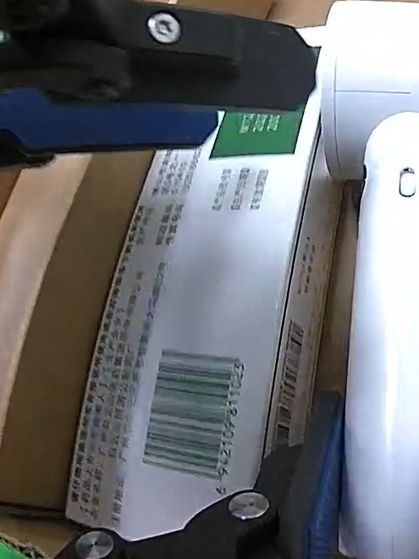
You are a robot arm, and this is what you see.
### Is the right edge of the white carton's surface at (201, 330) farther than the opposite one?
No

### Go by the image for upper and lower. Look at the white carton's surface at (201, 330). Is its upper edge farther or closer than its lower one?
Farther

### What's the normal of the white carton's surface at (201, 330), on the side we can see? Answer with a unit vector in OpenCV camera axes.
(-0.52, -0.37, -0.77)

